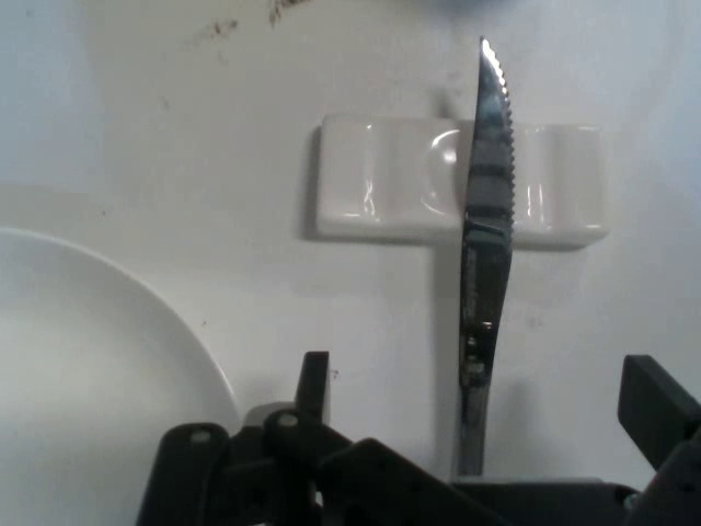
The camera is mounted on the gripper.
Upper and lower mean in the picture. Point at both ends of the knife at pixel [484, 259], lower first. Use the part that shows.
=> [469, 477] and [500, 37]
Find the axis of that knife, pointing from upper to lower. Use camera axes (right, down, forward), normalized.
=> [-0.07, 1.00, 0.00]
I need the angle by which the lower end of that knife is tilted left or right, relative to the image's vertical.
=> 4° left.
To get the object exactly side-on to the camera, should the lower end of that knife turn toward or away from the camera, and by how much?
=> Turn it 1° away from the camera.
